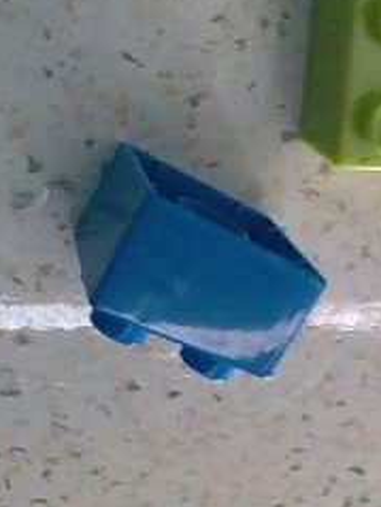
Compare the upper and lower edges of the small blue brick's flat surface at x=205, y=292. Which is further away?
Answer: Lower.
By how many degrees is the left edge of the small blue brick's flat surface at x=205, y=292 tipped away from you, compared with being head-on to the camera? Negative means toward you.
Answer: -13
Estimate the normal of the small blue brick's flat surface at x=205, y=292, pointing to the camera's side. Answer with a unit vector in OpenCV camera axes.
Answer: [0.19, 0.35, -0.92]
